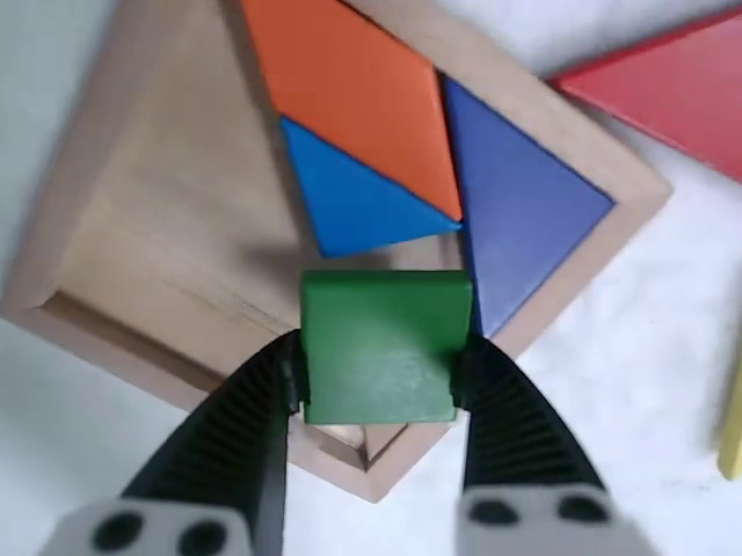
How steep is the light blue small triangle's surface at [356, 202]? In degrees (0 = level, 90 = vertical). 1 degree
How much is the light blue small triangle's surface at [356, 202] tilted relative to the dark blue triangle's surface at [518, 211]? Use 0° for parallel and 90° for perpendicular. 1 degree
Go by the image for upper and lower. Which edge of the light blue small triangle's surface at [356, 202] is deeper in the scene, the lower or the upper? Lower
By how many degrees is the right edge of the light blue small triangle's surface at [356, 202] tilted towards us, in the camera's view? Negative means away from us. 4
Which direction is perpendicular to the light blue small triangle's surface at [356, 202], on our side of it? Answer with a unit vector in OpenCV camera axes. [-0.04, 0.42, -0.91]
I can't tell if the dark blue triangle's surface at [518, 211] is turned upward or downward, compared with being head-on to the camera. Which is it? Down
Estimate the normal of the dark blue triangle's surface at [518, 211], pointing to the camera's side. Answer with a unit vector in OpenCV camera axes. [-0.04, 0.41, -0.91]
